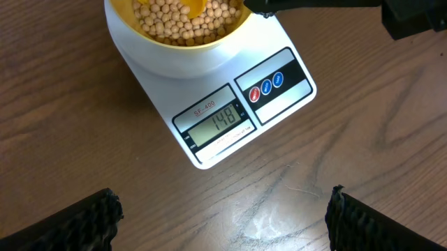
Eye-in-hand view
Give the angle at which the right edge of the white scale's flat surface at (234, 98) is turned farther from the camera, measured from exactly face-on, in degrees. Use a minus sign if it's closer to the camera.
10
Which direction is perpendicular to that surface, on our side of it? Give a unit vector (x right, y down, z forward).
x=0.13, y=0.05, z=-0.99
